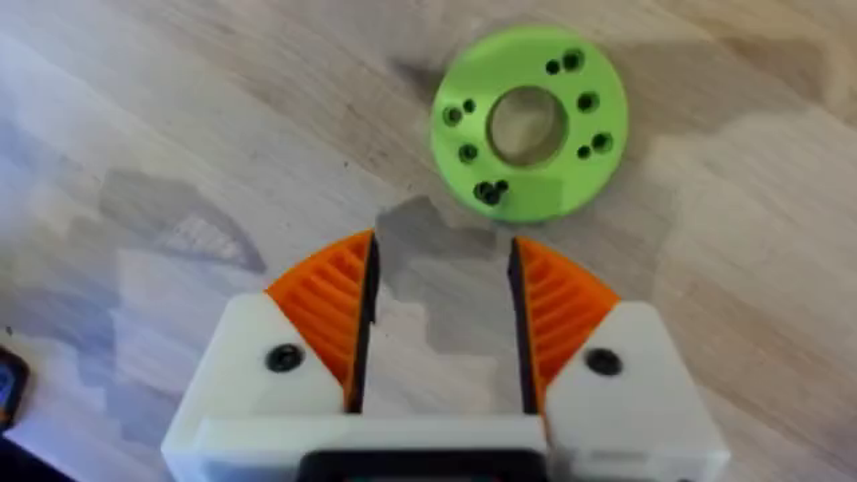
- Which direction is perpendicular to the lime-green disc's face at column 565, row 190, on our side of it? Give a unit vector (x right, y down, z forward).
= [-0.15, 0.23, -0.96]
